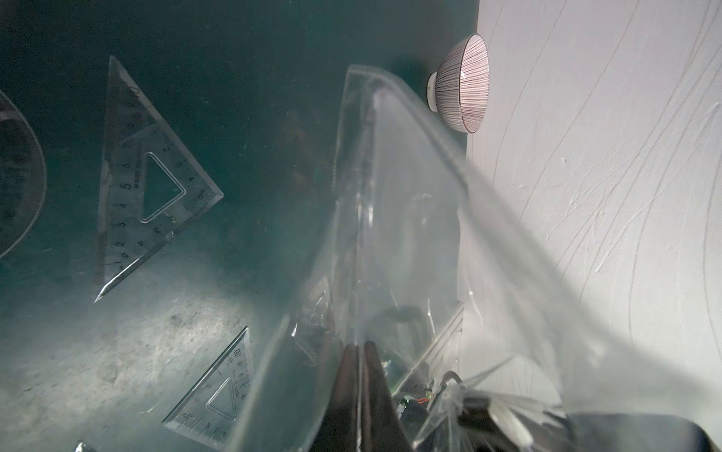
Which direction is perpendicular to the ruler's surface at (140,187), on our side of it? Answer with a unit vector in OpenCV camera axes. [0.76, 0.17, -0.63]
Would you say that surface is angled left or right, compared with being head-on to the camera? Right
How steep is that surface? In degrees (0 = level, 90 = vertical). 0°
